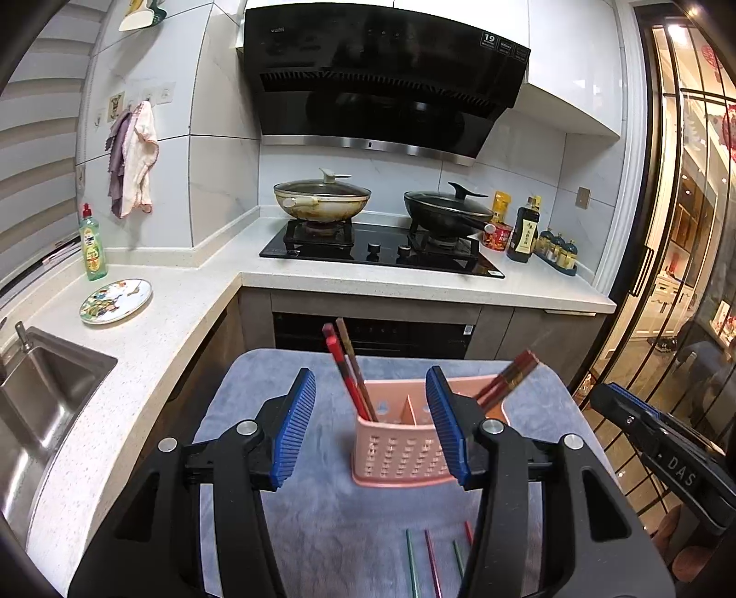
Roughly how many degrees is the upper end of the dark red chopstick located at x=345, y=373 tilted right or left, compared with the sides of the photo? Left by 23°
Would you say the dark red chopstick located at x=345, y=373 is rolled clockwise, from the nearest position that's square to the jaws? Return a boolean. False
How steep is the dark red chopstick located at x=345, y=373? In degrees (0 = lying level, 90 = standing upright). 72°
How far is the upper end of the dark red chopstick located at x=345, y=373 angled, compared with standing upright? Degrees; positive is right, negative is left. -18
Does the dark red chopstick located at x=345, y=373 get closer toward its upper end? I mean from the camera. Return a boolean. True
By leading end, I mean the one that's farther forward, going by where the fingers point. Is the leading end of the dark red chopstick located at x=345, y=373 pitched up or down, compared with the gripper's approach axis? Down
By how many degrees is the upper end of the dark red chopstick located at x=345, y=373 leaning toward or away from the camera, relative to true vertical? Toward by 2°
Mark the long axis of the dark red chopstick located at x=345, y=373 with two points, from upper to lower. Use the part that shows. x=325, y=323 and x=366, y=421
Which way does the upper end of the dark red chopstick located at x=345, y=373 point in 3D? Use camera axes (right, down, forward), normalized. x=-0.23, y=-0.84, z=-0.50
